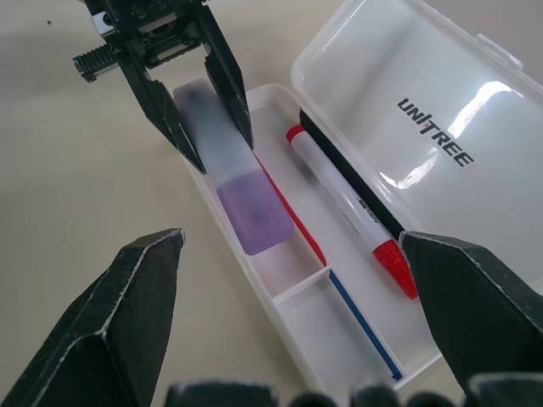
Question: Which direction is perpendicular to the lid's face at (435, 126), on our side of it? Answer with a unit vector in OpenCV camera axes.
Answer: [-0.61, -0.04, -0.79]

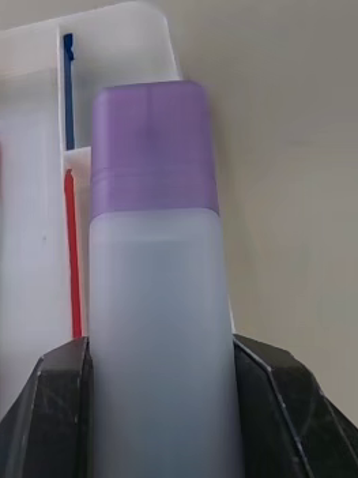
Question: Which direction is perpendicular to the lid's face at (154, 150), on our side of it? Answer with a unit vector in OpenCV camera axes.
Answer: [-0.01, -0.44, -0.90]

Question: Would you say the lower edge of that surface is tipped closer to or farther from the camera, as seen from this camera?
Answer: closer to the camera

